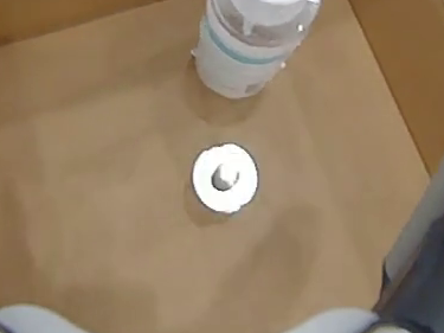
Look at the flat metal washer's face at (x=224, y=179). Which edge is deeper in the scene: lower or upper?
the upper edge
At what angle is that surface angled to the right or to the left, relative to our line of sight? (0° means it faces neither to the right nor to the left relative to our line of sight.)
to the right by 6°
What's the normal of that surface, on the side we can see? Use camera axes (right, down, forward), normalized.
(0.09, -0.16, -0.98)
